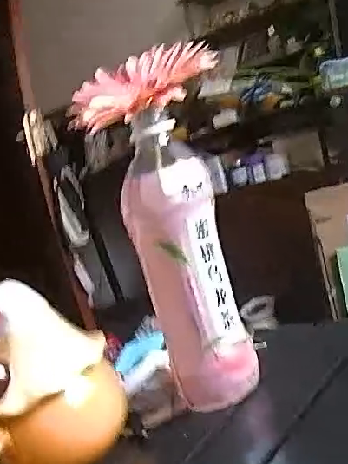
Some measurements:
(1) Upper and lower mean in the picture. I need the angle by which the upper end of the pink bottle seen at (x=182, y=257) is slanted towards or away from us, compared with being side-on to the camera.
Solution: 6 degrees towards.
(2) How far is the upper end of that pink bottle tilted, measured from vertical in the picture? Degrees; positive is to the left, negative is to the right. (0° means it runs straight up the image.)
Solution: 14
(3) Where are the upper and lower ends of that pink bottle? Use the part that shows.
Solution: (x=150, y=108) and (x=227, y=406)
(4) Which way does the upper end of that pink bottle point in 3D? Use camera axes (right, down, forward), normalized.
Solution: [-0.29, -0.96, -0.05]
